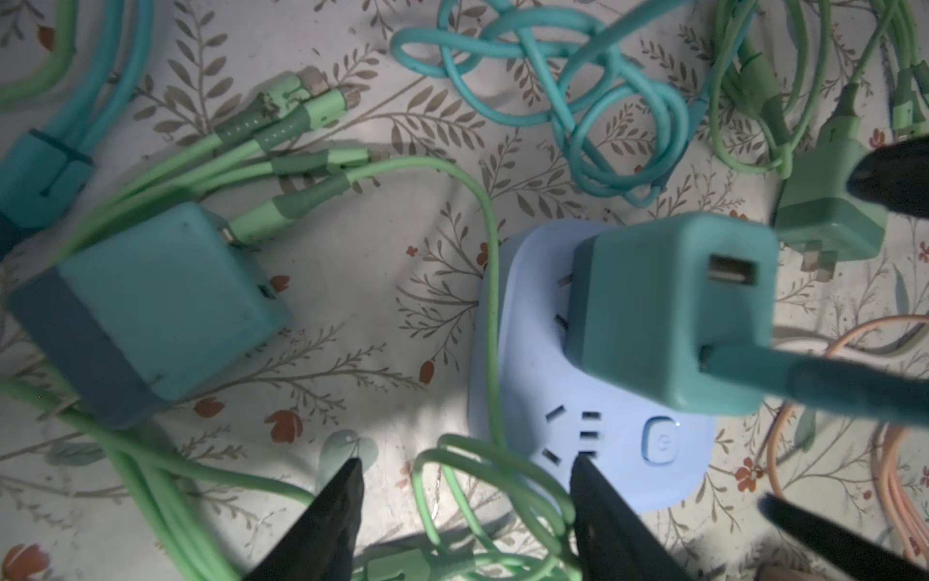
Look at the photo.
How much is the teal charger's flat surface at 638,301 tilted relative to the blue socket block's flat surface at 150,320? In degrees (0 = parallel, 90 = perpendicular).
84°

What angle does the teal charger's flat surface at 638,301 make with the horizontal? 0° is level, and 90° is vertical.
87°

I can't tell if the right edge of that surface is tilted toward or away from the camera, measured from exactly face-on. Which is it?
toward

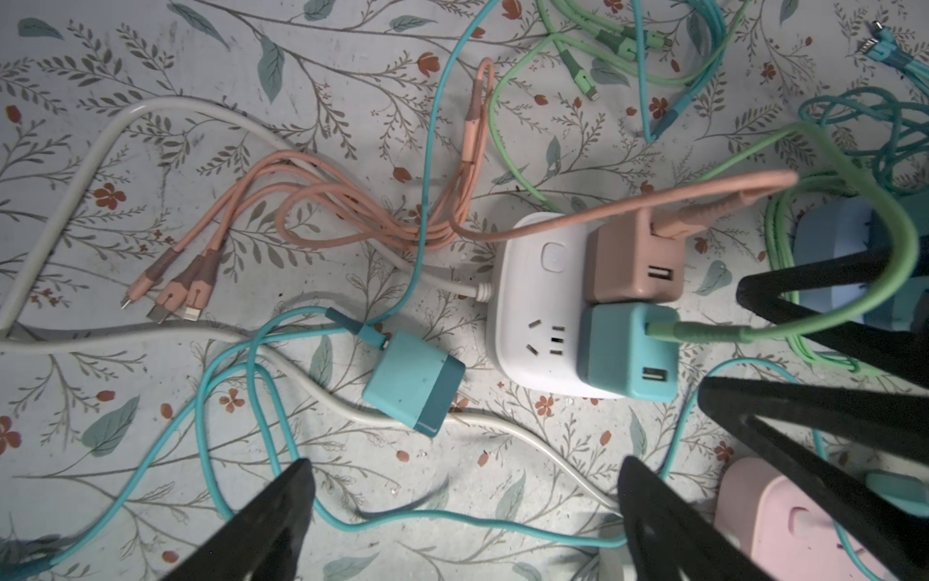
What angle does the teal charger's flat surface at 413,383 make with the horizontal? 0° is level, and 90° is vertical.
12°

